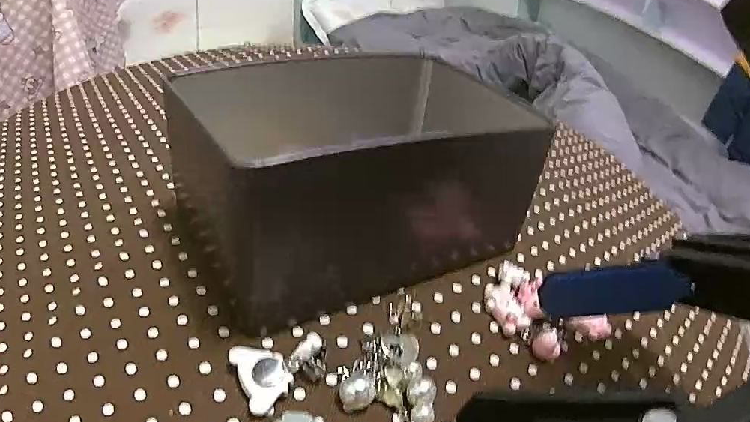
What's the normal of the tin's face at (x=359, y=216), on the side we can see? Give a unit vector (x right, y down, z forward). (0.54, 0.52, -0.65)
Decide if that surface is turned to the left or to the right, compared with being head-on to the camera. Right
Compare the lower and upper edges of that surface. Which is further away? Lower
